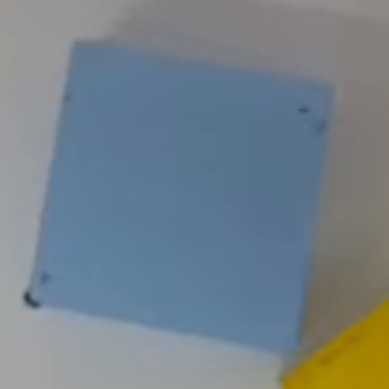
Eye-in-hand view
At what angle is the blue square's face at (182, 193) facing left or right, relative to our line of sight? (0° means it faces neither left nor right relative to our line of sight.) 2 deg left
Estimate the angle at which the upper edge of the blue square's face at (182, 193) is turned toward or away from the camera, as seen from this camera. 6 deg away
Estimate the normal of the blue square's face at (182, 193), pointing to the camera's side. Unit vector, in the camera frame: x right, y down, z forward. x=-0.04, y=-0.10, z=-0.99
